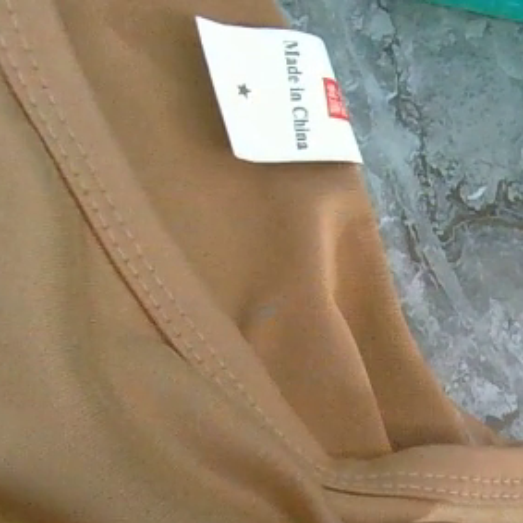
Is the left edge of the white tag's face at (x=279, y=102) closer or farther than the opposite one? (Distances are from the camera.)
Closer
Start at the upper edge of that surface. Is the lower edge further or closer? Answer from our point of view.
Closer
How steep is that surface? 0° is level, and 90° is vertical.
11 deg
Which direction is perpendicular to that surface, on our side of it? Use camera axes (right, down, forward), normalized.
x=0.37, y=-0.25, z=-0.90
